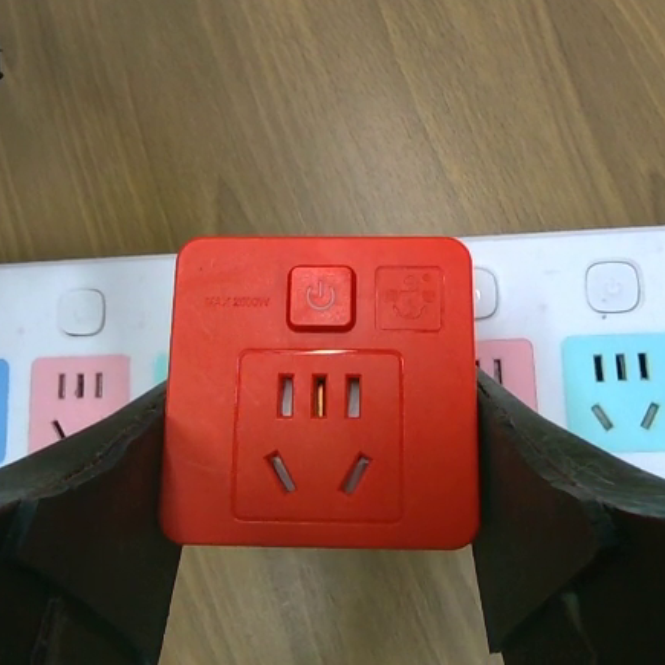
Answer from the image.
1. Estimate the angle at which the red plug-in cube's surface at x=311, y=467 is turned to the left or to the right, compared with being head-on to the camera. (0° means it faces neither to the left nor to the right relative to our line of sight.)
6° left
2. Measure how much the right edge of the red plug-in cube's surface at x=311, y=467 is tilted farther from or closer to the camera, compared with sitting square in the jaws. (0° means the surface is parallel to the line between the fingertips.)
2° closer
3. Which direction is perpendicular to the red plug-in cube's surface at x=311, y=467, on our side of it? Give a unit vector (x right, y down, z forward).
[-0.07, -0.15, -0.99]
